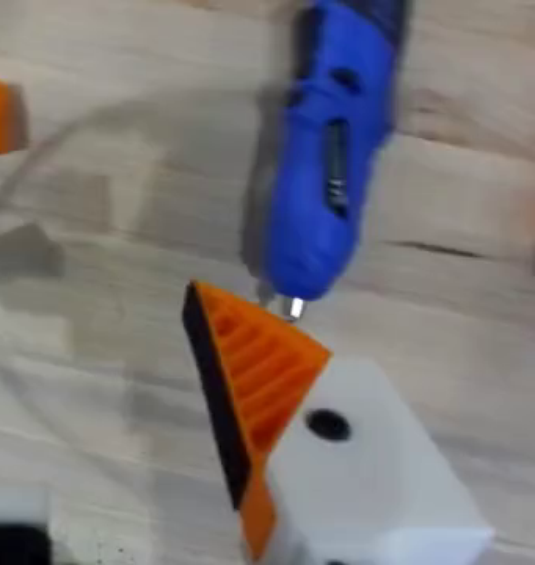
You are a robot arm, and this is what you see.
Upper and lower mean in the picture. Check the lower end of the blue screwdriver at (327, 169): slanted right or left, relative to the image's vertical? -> Left
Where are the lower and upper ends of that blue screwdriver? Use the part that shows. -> (295, 318) and (364, 0)
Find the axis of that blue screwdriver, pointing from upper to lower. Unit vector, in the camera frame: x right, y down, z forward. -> (-0.19, 0.97, 0.12)
